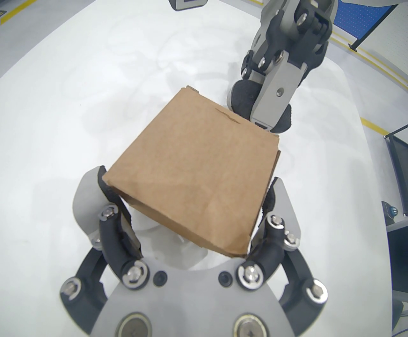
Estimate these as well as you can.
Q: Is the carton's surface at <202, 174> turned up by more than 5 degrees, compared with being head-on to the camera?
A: yes
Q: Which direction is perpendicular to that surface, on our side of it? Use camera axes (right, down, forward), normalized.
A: x=0.25, y=-0.38, z=-0.89
